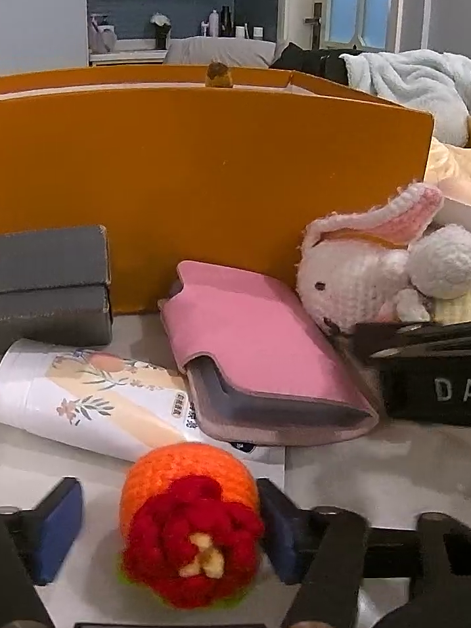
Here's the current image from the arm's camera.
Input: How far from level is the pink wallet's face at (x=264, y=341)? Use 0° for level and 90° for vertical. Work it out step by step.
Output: Normal (right, down, forward): [0.29, -0.84, -0.46]
Up: [0.08, -0.84, -0.53]
Result: 13°.
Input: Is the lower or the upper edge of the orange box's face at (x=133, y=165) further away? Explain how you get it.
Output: Normal (right, down, forward): [0.23, 0.54, -0.81]
Result: Lower.
